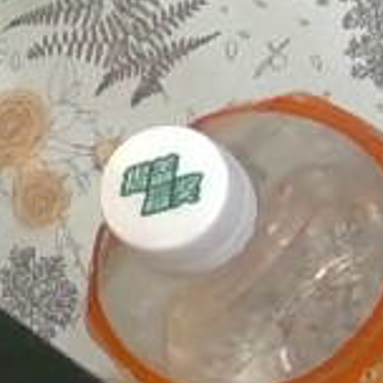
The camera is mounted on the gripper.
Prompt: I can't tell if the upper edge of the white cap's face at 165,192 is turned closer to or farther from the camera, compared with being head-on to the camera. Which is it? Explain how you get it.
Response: Normal (right, down, forward): (-0.31, -0.31, -0.90)
Result: Farther

